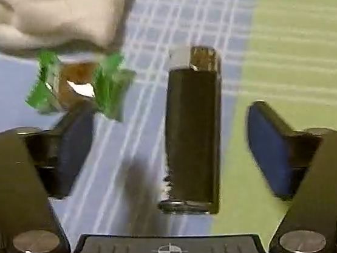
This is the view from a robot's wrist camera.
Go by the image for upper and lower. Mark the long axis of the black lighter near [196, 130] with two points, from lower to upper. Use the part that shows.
[195, 213] and [196, 46]
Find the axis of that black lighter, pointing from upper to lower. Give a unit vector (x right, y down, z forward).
(-0.04, 0.90, -0.44)
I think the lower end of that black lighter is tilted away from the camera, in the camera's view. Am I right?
No.
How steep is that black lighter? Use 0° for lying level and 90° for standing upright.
1°.
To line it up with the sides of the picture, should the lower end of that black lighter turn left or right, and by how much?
0°.
